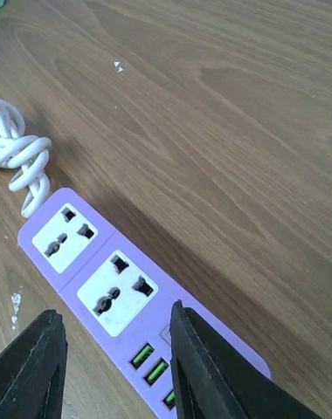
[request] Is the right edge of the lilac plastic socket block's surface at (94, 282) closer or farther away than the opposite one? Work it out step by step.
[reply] Normal (right, down, forward): x=-0.25, y=-0.44, z=-0.86
Result: Closer.
